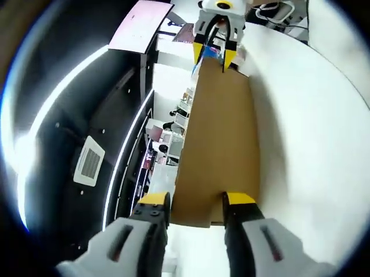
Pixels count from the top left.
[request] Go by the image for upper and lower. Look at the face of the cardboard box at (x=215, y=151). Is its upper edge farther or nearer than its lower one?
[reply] Farther
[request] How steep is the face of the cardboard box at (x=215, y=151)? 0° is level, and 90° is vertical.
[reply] 87 deg
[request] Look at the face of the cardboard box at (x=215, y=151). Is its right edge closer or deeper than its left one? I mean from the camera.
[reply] Deeper
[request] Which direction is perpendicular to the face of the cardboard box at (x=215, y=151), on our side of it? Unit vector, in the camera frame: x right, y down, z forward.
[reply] [0.25, -0.37, -0.89]
